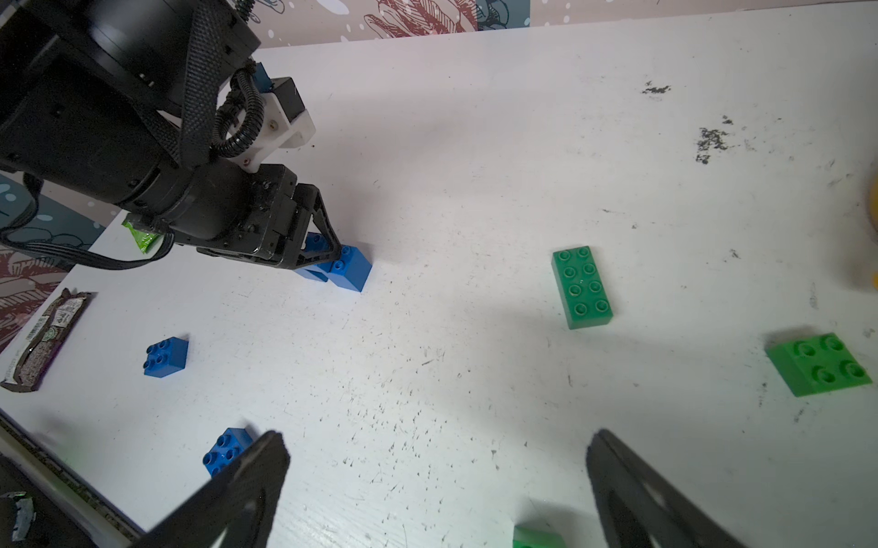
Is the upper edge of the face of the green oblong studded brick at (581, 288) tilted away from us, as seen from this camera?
Yep.
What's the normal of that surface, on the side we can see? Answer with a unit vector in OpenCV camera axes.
[-0.30, -0.44, -0.85]
